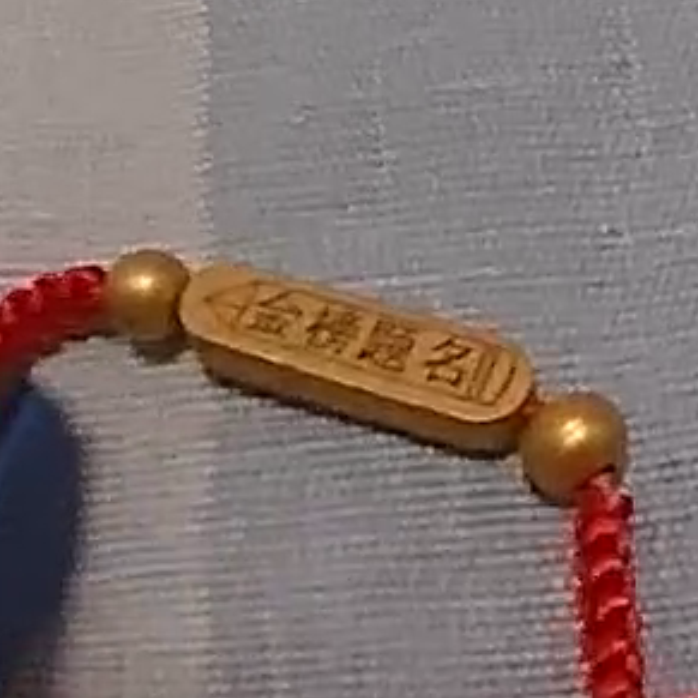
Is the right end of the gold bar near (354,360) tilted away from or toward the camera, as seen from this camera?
toward the camera
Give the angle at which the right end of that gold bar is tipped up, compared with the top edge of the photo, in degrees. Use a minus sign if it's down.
-16
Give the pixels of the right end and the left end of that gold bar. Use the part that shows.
(529,407) and (179,309)
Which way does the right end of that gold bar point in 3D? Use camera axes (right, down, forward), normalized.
[0.93, 0.26, -0.25]
